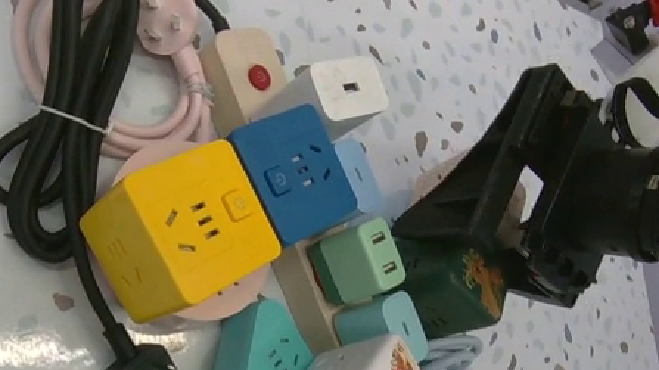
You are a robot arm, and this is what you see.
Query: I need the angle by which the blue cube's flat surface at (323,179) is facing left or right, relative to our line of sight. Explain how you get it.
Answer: Normal (right, down, forward): [0.65, -0.33, -0.68]
Result: 43° right.
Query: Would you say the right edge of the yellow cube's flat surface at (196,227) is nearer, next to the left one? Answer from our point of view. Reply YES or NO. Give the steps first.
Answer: Normal (right, down, forward): [0.63, -0.30, -0.72]
Result: NO
